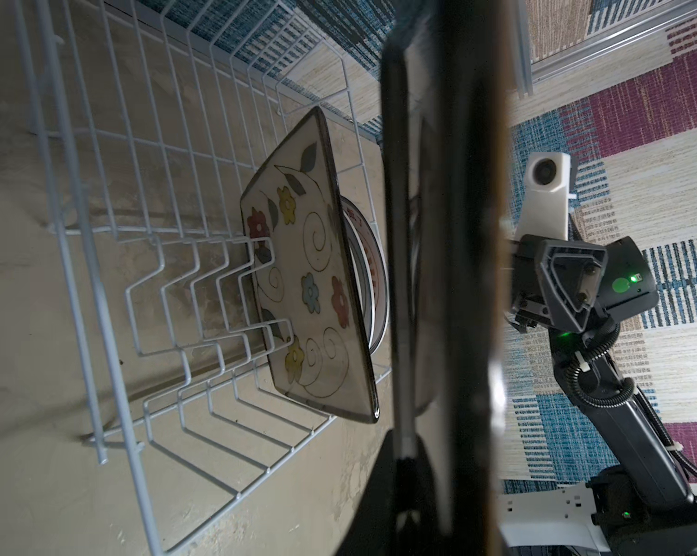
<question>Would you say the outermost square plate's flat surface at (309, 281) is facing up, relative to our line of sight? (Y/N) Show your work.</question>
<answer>Normal (right, down, forward): x=-0.85, y=0.14, z=-0.51
Result: N</answer>
